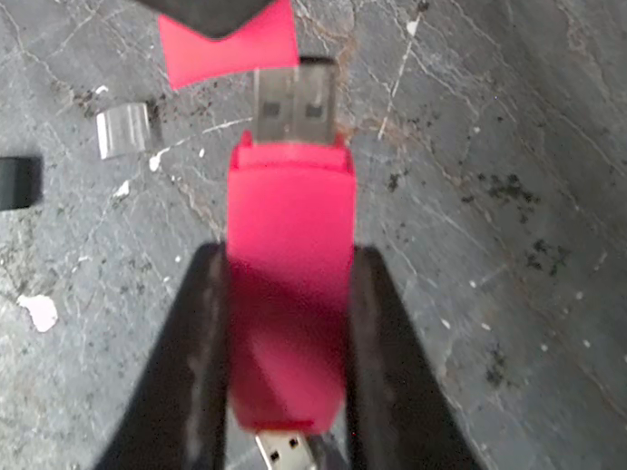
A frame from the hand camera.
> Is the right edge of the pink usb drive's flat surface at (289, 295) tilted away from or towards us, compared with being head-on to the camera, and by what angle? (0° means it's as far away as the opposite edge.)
away from us by 1 degree
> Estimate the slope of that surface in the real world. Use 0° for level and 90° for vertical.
22 degrees
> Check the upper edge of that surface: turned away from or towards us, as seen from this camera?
towards us
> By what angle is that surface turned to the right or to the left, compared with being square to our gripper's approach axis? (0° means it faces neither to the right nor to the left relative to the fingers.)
to the right by 1 degree
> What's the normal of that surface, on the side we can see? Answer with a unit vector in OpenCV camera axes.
(0.04, 0.49, -0.87)
